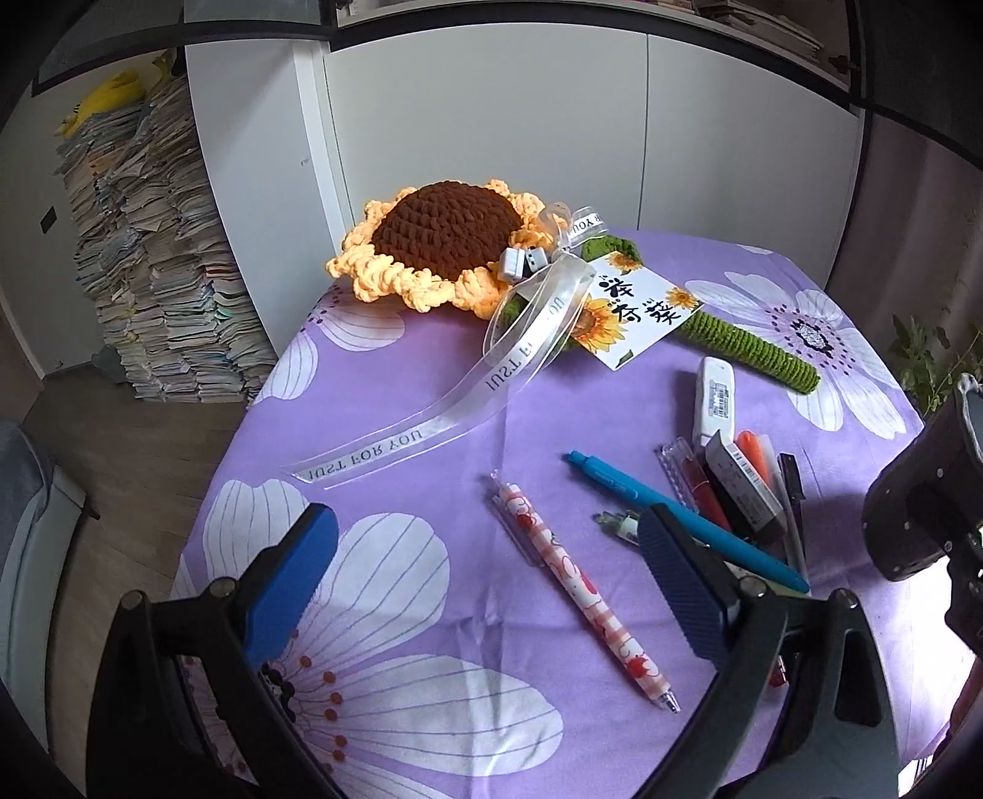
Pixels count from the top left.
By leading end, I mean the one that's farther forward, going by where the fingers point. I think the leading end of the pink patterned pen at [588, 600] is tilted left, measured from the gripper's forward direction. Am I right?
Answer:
Yes
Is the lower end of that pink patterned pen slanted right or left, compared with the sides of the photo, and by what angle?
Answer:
37° right
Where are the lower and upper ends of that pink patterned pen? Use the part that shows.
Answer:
[676, 713] and [501, 481]
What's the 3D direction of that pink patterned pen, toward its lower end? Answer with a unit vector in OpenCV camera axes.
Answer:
(0.50, 0.63, -0.60)
